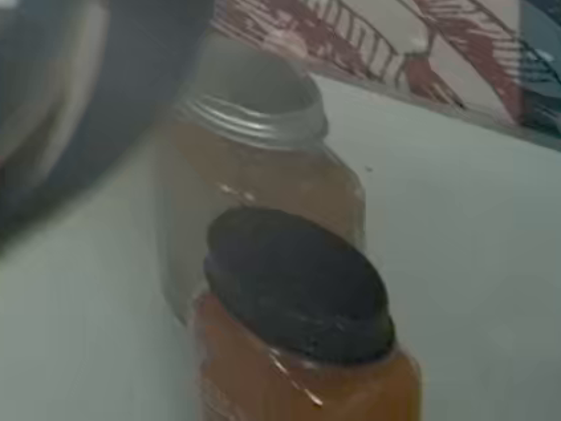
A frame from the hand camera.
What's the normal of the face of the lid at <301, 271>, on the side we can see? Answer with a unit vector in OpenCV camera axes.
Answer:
(0.11, -0.69, -0.72)
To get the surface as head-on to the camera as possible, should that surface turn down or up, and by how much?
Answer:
Turn it down by 42 deg.
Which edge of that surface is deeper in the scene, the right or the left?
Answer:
The right edge.
